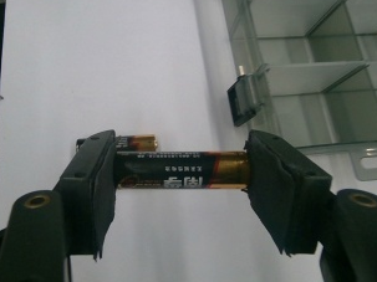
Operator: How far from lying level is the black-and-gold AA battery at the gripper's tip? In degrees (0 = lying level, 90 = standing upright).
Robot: 4°
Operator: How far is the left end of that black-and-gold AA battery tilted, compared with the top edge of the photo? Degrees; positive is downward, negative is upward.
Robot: 1
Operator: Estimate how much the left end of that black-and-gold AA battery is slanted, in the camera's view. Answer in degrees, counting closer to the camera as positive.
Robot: 4
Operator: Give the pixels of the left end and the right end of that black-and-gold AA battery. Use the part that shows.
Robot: (114,171) and (249,170)
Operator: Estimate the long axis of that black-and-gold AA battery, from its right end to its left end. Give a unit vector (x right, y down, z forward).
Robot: [-1.00, 0.02, -0.10]
